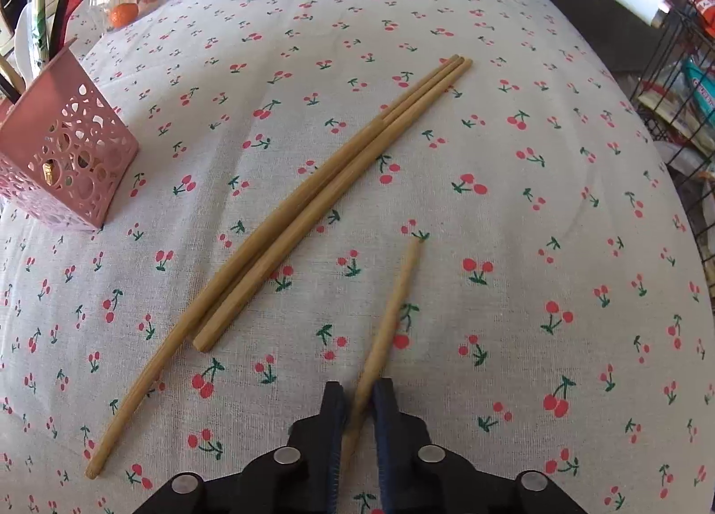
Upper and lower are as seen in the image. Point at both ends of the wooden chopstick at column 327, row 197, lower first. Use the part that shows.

column 198, row 350 and column 472, row 62

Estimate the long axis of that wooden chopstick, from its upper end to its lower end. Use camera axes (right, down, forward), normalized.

x=-0.62, y=0.74, z=-0.27

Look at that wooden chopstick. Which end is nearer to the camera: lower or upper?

lower

